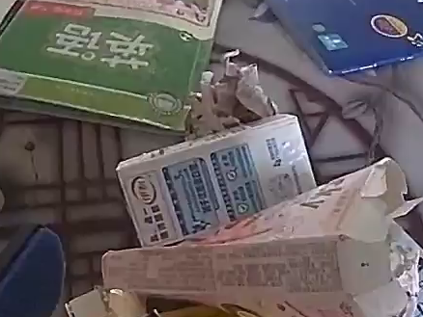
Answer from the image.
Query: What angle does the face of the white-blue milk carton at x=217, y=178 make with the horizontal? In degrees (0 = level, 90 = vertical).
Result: 48 deg
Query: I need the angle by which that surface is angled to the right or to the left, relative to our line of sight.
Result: right by 6 deg
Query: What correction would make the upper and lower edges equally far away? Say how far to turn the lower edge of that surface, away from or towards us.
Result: turn it towards us by 8 deg
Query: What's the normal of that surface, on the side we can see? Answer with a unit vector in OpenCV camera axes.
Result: (0.10, 0.11, -0.99)
